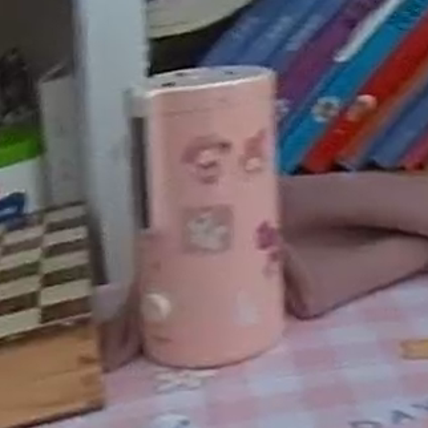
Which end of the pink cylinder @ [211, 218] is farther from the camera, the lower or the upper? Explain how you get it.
Ends: upper [209, 70]; lower [219, 368]
Axis, lower to upper (right, down, forward): [-0.06, -0.96, -0.26]
Result: Lower.
